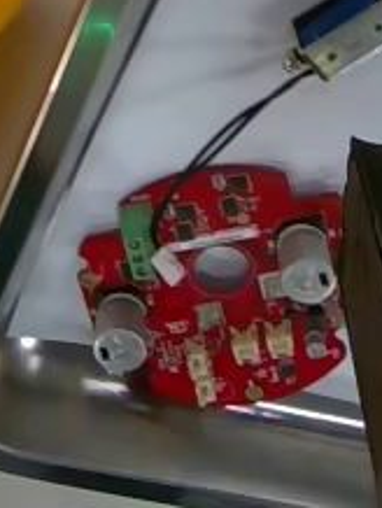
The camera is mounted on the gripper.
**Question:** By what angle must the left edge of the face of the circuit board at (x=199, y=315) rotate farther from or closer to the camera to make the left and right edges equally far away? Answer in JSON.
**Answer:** {"turn": "none", "degrees": 0}

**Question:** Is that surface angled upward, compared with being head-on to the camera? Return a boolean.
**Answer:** False

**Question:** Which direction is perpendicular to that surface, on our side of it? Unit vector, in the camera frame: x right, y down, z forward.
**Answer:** x=0.00, y=0.66, z=-0.75

